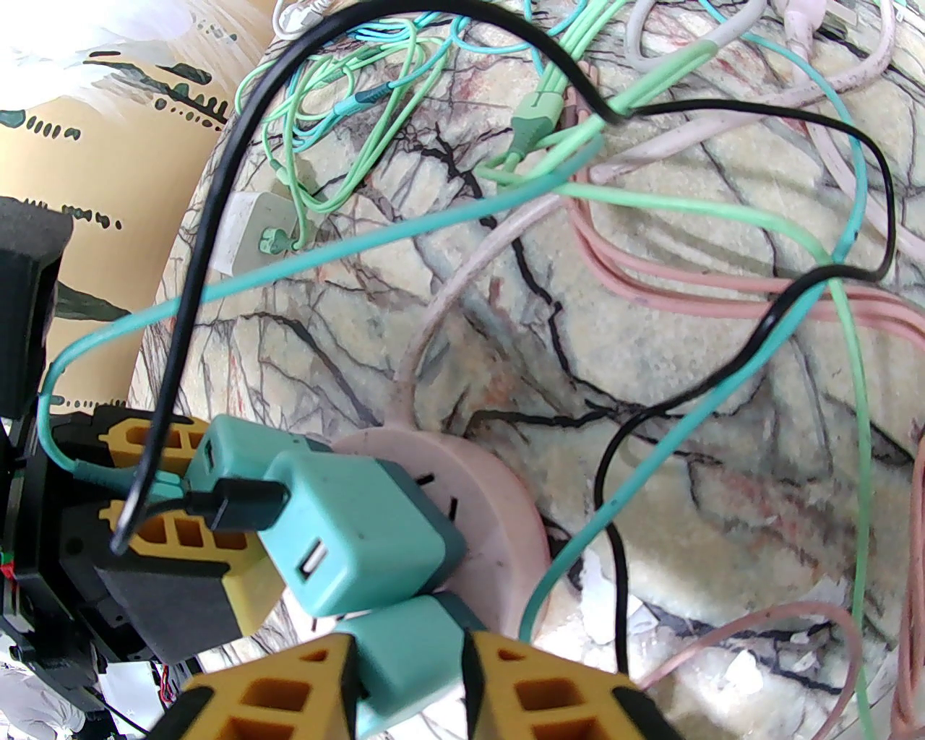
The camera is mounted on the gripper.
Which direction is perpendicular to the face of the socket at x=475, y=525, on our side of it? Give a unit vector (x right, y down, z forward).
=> x=-0.51, y=-0.23, z=-0.83
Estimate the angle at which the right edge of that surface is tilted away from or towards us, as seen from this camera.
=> towards us by 29°
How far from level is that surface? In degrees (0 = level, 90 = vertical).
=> 6°
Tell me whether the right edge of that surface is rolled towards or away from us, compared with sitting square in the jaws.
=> towards us
